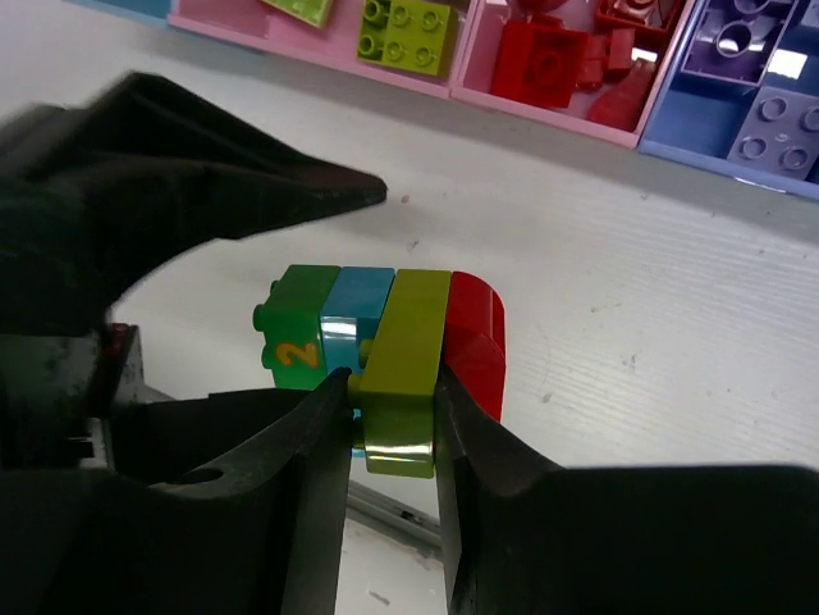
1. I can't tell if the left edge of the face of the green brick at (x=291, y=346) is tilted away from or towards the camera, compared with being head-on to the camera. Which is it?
Away from the camera.
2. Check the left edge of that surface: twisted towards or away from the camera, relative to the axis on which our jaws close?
Away from the camera.
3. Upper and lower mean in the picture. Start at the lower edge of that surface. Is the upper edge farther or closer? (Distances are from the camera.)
Closer.
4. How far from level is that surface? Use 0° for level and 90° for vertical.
17 degrees.
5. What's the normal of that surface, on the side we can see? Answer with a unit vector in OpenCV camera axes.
[-0.19, 0.49, -0.85]
